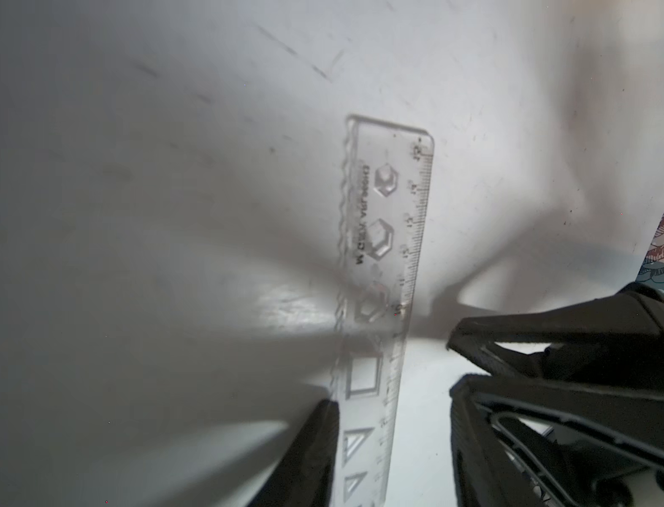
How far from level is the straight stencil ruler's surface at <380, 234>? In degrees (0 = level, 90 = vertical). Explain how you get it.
Normal (right, down, forward): [0.41, 0.36, -0.84]
Up: [0.46, 0.35, -0.82]
Result: 3 degrees

